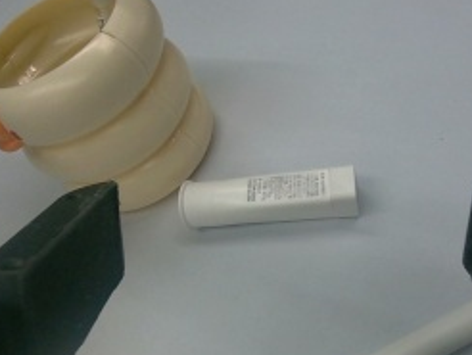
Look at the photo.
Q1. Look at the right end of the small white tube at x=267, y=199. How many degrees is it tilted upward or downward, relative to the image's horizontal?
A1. 6 degrees up.

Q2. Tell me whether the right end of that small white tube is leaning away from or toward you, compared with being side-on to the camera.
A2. Toward.

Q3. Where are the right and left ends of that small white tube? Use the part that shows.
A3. x=356, y=189 and x=179, y=208

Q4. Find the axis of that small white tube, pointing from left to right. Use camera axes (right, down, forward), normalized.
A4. [0.95, -0.12, -0.28]

